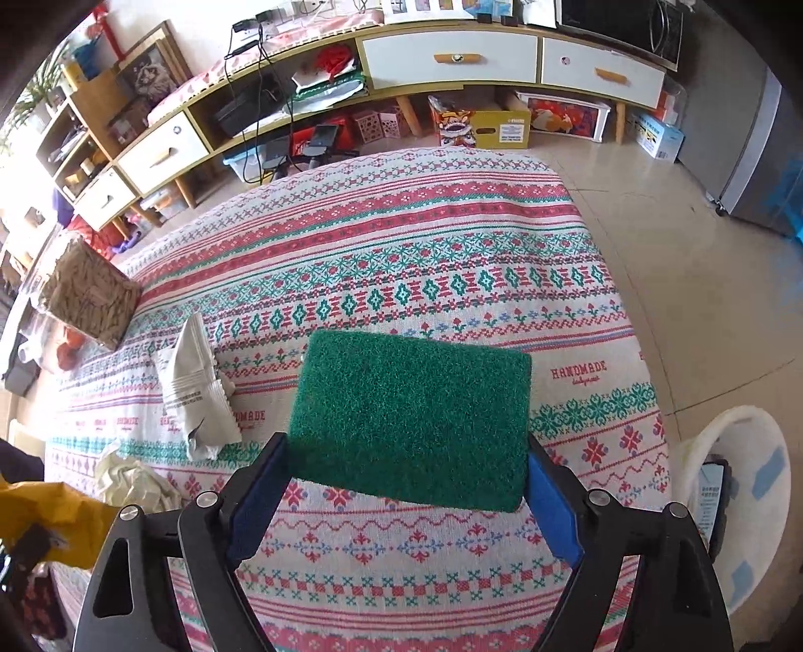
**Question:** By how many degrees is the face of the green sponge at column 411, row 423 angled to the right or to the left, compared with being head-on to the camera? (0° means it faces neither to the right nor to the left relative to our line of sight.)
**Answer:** to the left by 4 degrees

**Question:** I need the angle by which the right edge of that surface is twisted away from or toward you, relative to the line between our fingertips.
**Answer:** toward me by 5 degrees

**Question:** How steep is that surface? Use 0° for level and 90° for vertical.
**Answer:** 5 degrees

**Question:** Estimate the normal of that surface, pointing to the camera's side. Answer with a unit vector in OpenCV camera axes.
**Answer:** [-0.09, -0.41, -0.91]

